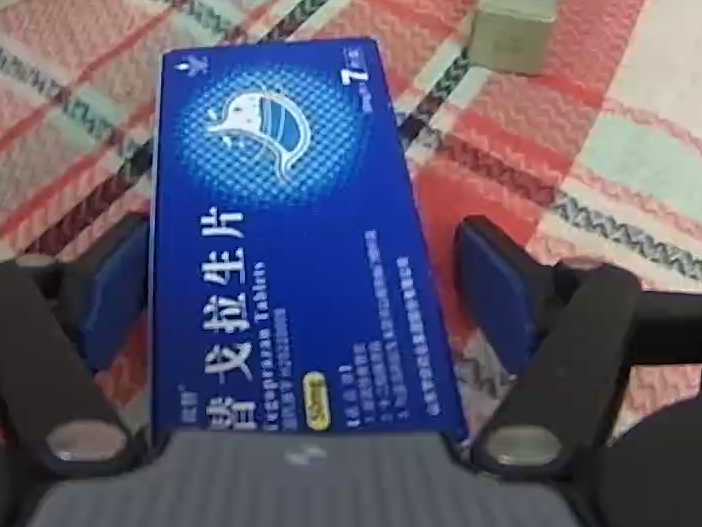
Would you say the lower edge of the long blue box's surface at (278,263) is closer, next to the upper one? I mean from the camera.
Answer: Yes.
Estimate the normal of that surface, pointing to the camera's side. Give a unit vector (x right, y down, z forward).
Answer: [0.04, -0.52, -0.85]
